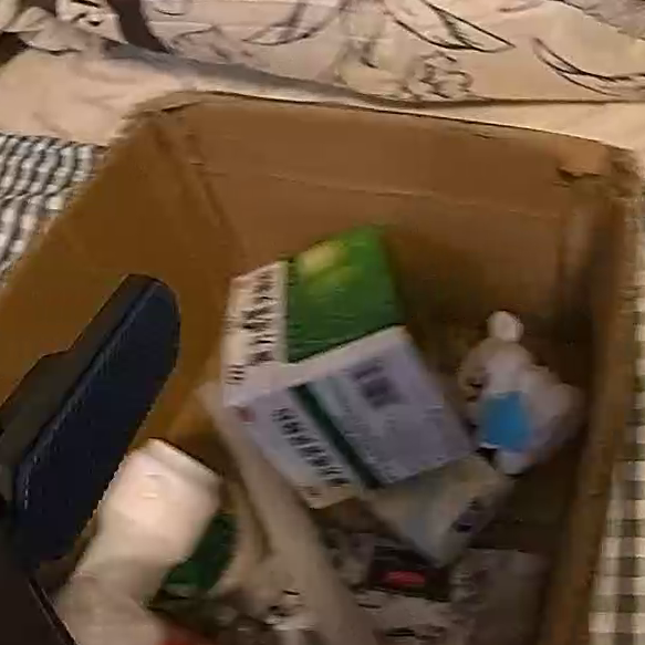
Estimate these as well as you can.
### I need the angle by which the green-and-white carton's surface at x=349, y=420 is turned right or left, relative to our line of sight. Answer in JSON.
{"direction": "right", "degrees": 6}

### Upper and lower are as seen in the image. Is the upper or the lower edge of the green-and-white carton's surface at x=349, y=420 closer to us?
Upper.

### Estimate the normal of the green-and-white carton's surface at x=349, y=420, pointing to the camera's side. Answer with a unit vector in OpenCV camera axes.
[0.04, 0.56, -0.83]

